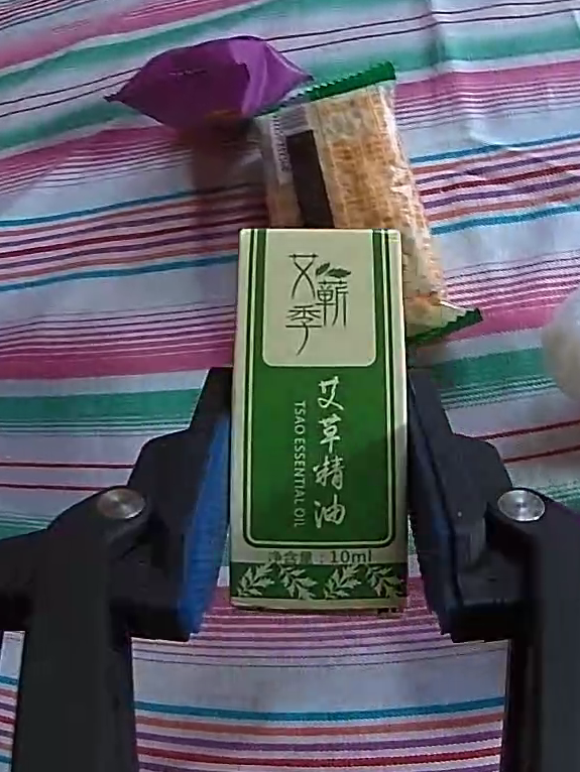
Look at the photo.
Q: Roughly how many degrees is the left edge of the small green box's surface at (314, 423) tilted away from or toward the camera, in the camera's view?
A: 3° away
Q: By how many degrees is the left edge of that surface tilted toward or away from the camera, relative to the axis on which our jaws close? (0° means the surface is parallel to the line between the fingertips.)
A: 3° away
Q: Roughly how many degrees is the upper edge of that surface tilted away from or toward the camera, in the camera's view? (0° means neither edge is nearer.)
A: 6° away
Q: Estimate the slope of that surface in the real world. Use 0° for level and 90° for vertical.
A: 11°
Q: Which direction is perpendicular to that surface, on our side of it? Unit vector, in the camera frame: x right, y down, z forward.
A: x=-0.09, y=-0.16, z=-0.98
